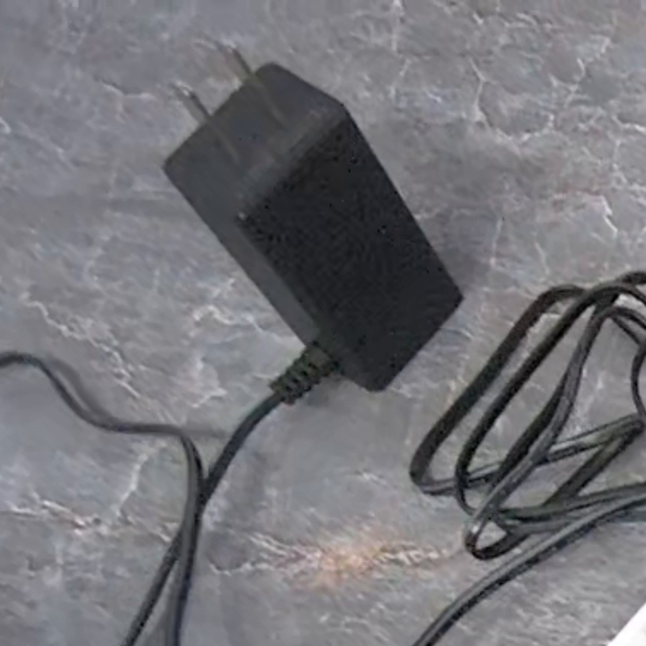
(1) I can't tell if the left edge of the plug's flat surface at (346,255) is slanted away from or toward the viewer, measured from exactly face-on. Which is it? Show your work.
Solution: Normal (right, down, forward): x=0.44, y=0.42, z=-0.79
Result: toward
